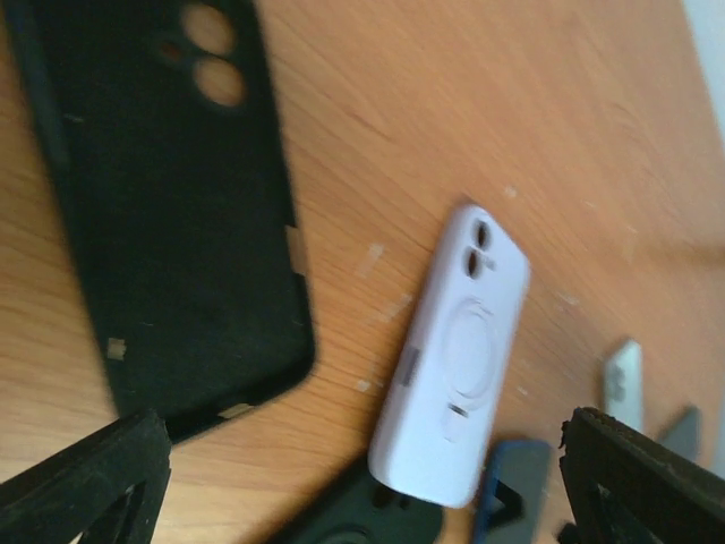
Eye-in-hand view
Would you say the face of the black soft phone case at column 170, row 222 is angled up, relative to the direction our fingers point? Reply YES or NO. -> YES
